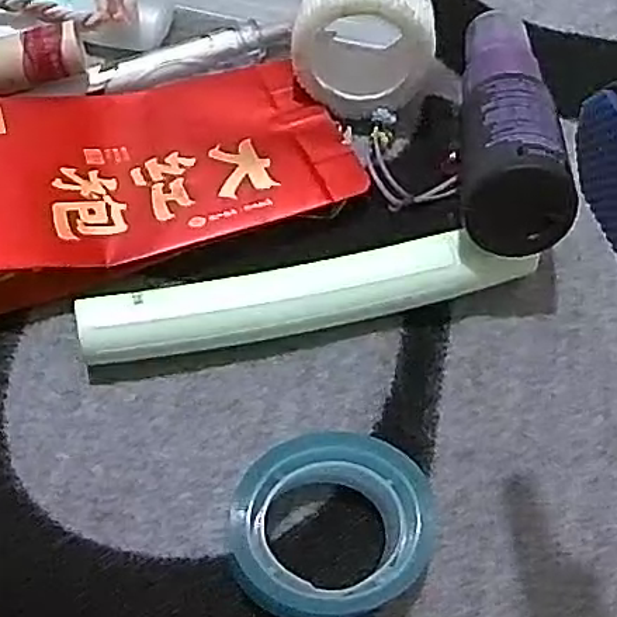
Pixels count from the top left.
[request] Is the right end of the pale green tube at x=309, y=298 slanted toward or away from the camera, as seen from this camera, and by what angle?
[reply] 10° away from the camera
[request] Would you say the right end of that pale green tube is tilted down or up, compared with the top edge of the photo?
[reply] Up
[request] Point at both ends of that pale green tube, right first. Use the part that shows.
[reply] x=536, y=241 and x=78, y=334
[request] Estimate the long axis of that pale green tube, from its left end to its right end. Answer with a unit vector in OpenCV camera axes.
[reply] (0.97, -0.19, 0.15)
